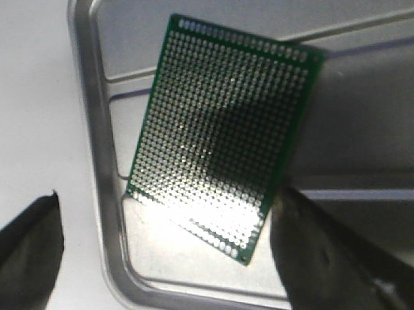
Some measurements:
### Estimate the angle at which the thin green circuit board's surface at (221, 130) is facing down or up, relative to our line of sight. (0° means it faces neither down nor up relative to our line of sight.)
down by 7 degrees

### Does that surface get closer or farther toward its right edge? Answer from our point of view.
closer

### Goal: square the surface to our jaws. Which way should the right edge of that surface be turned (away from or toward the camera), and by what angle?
turn it away from the camera by 33 degrees

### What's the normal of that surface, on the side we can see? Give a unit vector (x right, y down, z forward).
x=-0.46, y=0.16, z=-0.88

